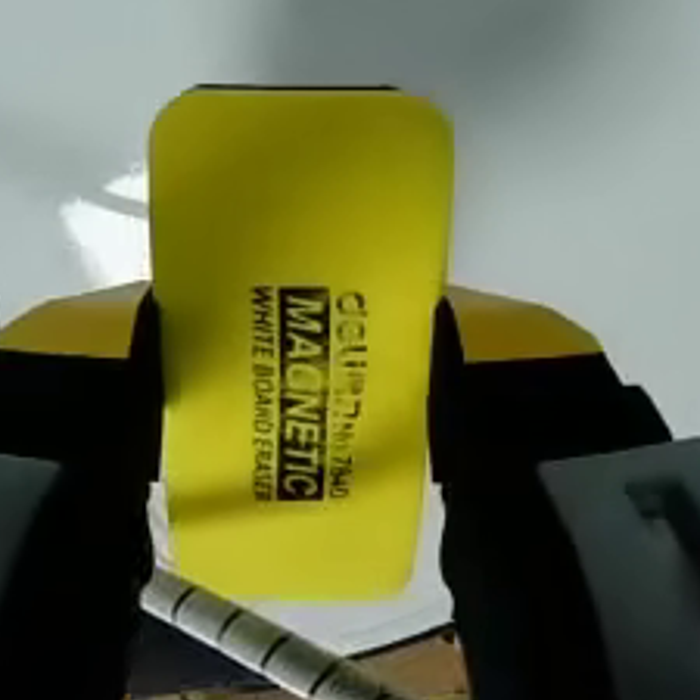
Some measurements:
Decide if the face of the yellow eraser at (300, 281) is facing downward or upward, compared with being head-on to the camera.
Down.
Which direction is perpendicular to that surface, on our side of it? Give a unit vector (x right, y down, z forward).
[0.07, 0.33, -0.94]
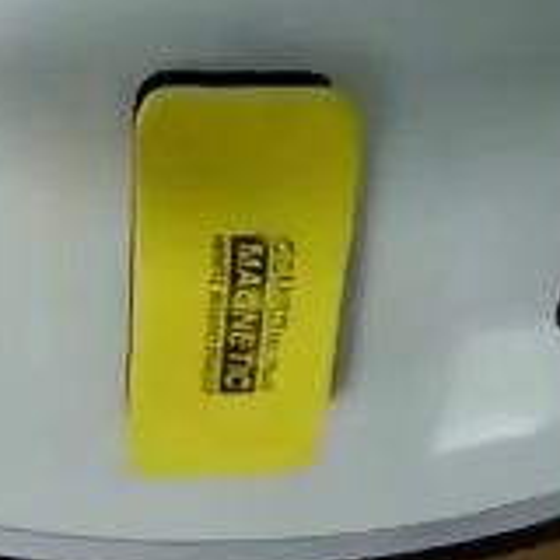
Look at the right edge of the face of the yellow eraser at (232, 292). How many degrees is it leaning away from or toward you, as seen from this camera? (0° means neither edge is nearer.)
Away by 8°.
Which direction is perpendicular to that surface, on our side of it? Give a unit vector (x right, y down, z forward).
[0.18, 0.47, -0.86]
